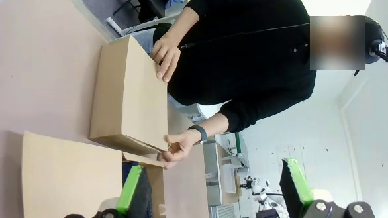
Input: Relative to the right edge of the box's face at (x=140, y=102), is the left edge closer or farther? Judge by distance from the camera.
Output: closer
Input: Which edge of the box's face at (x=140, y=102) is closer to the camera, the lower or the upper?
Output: lower
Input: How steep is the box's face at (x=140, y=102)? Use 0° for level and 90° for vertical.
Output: 4 deg
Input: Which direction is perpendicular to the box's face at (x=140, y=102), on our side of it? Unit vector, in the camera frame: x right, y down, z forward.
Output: (0.93, -0.15, -0.34)
